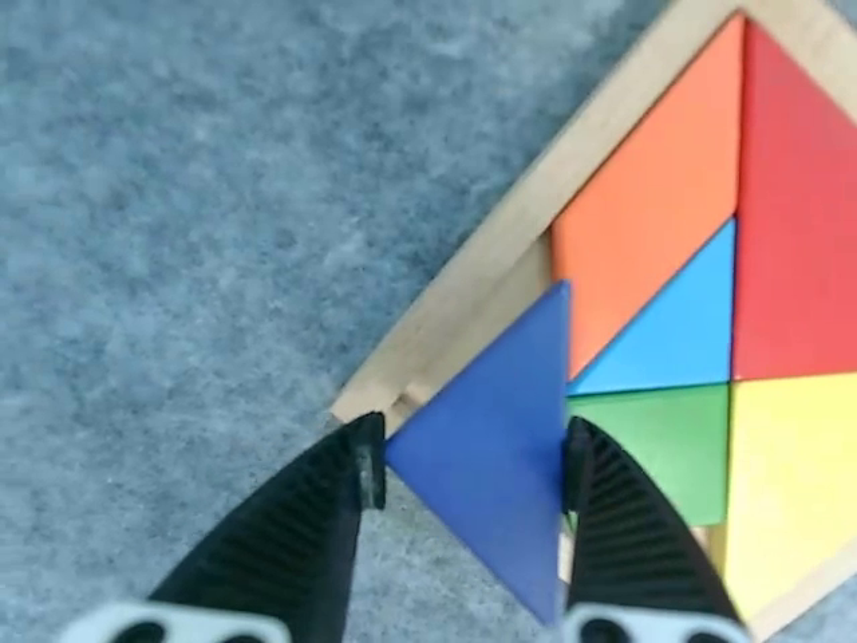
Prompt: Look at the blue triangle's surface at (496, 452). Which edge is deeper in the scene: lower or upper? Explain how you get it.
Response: Normal (right, down, forward): (-0.08, 0.11, -0.99)
Result: The lower edge.

